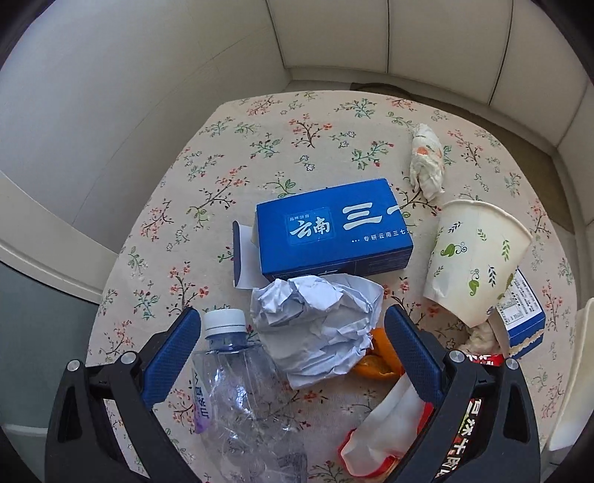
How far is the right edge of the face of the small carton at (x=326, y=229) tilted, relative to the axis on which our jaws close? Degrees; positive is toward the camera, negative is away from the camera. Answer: 11
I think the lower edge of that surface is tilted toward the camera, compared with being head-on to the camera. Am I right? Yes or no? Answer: Yes
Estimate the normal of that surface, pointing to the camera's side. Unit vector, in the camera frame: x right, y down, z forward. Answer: (-0.18, -0.32, -0.93)
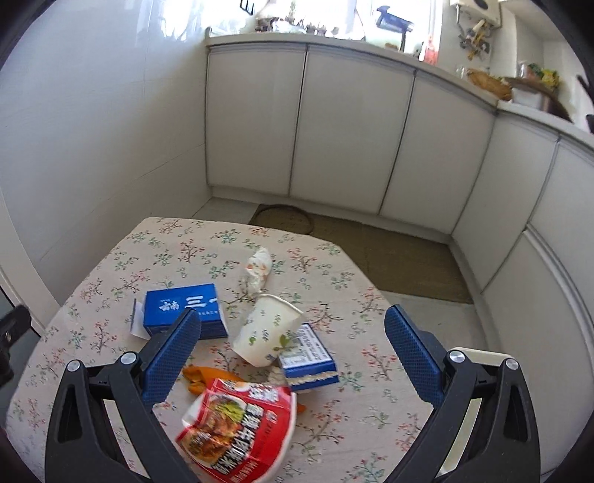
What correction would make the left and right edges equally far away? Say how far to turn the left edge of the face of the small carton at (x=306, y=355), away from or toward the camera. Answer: Turn it 7 degrees away from the camera
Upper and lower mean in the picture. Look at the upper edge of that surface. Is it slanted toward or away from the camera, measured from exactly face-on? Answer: Away
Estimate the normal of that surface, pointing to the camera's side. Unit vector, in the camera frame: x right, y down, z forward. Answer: (0.06, -0.98, -0.20)
